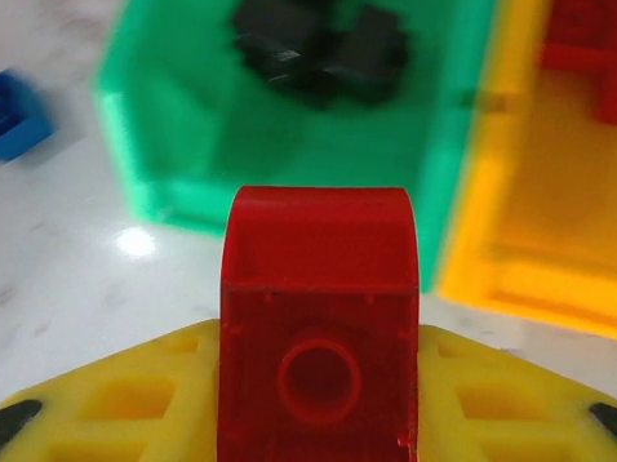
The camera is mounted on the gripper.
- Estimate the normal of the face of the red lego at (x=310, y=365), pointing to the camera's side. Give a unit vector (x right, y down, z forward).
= (-0.04, -0.04, -1.00)
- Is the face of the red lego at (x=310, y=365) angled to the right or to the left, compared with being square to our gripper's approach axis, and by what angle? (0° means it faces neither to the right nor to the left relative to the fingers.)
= 1 degree to the left.
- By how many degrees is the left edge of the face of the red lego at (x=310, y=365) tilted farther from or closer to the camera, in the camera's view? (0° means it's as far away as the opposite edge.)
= 2 degrees farther from the camera.
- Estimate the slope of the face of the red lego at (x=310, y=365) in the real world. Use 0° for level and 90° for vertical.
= 10 degrees.
